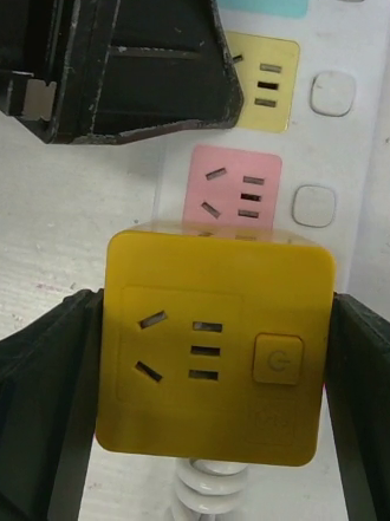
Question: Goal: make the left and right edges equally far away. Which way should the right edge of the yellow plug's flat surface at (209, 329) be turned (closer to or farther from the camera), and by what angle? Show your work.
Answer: Normal (right, down, forward): x=-0.05, y=0.13, z=-0.99
Result: turn it farther from the camera by 1°

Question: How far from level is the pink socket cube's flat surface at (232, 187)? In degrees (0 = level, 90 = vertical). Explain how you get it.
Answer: Normal (right, down, forward): x=-0.07, y=0.15, z=-0.99
Up: x=-0.06, y=0.15, z=-0.99
Result: 1°

